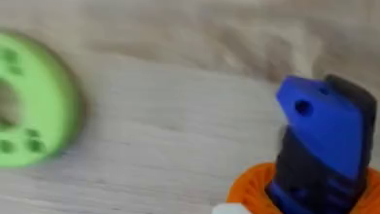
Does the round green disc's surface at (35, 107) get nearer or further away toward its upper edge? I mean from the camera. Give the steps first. Normal (right, down, forward): x=-0.27, y=0.17, z=-0.95
Result: Nearer
